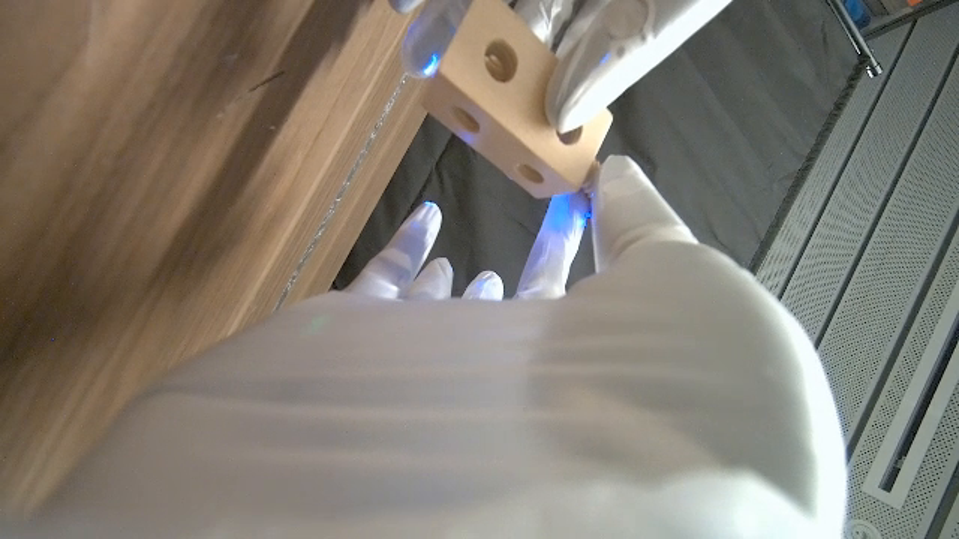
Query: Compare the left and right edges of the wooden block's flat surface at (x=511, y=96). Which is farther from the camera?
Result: the right edge
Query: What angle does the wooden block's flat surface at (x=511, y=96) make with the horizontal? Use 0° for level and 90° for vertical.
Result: 86°
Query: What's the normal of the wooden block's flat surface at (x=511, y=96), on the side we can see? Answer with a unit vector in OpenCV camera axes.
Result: (0.27, 0.08, -0.96)
